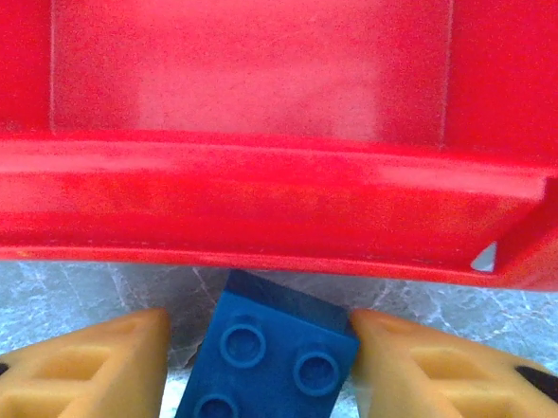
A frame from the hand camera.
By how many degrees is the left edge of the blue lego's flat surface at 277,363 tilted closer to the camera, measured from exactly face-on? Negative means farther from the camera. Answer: 0
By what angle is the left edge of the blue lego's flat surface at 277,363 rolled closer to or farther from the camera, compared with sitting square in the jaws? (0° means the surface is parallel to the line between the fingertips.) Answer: farther by 3 deg
